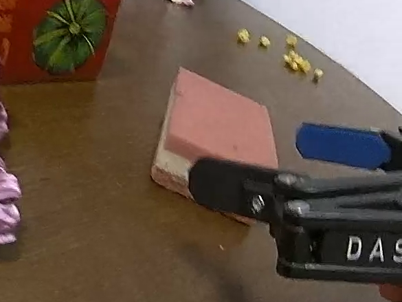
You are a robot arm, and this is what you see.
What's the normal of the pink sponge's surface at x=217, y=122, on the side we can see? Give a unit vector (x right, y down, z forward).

x=0.40, y=-0.80, z=-0.45

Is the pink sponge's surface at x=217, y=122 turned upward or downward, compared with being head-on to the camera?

up

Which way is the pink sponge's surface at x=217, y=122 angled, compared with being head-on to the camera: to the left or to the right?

right

